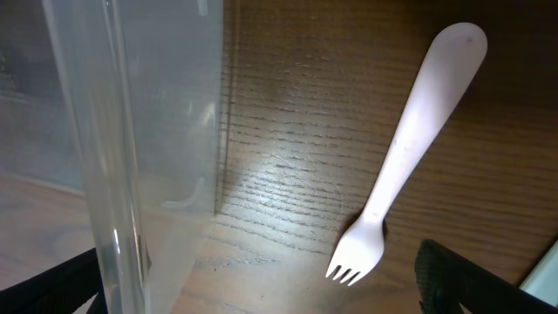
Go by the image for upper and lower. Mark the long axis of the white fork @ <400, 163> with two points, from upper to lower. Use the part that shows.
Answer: <468, 23> and <340, 285>
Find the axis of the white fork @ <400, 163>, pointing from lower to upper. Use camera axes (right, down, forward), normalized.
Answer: (0.25, -0.88, -0.42)
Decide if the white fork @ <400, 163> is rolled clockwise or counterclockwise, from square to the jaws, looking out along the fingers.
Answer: clockwise
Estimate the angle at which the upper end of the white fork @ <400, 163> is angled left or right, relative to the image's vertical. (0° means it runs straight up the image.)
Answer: 26° right
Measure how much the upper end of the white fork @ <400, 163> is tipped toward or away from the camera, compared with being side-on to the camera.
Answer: 22° toward
